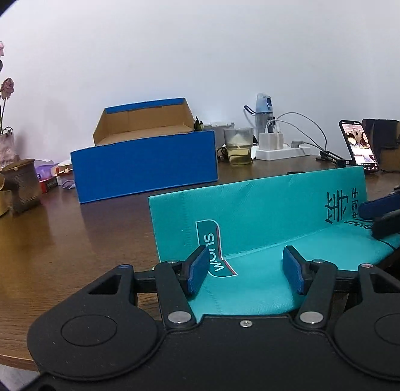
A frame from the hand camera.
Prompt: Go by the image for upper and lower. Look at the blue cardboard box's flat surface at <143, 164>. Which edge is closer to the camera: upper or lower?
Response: upper

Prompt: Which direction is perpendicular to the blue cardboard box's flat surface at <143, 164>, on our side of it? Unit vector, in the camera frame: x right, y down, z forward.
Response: [0.22, 0.30, -0.93]

